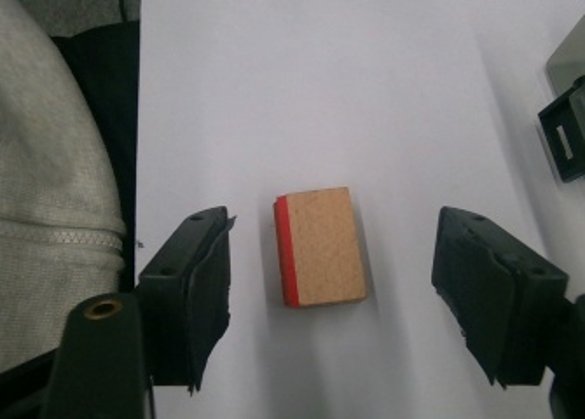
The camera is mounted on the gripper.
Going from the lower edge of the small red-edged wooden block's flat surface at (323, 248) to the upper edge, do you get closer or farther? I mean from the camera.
Farther
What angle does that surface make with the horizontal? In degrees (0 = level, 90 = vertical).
1 degree
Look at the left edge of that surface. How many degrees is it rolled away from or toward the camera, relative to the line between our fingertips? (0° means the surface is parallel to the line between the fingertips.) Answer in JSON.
{"direction": "away", "degrees": 3}
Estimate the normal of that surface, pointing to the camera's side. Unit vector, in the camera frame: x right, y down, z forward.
x=-0.07, y=-0.27, z=-0.96
